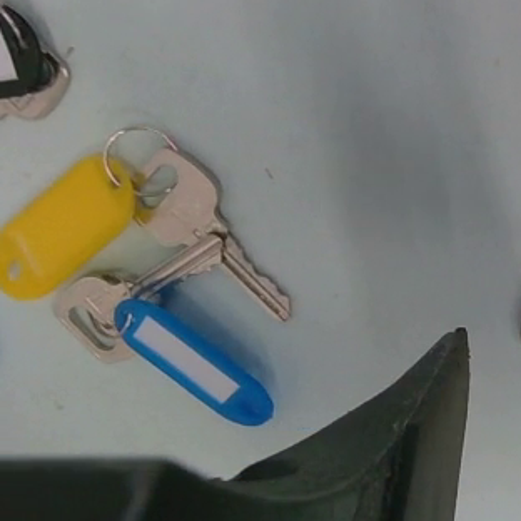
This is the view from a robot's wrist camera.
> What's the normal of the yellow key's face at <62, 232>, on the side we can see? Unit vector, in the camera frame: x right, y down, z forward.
(-0.44, 0.19, -0.88)
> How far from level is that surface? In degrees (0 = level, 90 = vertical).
5 deg
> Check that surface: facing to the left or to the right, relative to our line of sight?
left
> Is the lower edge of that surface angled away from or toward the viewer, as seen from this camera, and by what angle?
away by 12 deg
